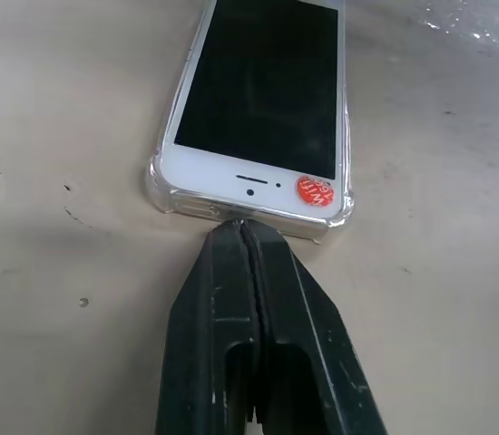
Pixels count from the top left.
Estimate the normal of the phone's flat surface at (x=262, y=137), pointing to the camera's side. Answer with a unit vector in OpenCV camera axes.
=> (0.22, -0.45, -0.87)
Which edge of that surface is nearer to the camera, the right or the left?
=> left
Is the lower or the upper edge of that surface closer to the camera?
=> lower
